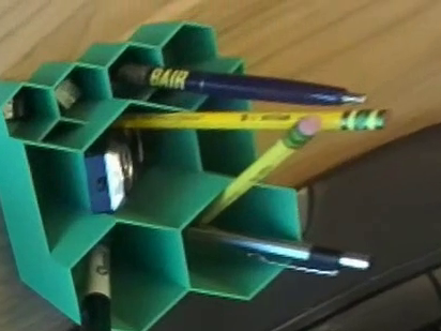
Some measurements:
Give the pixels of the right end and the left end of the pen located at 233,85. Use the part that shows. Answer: 365,99 and 117,73
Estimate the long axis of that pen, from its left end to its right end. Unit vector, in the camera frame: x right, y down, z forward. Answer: x=0.84, y=0.24, z=-0.48
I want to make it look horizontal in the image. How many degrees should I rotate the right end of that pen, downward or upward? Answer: Turn it up by 6°
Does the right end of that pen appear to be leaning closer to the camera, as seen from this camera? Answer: Yes
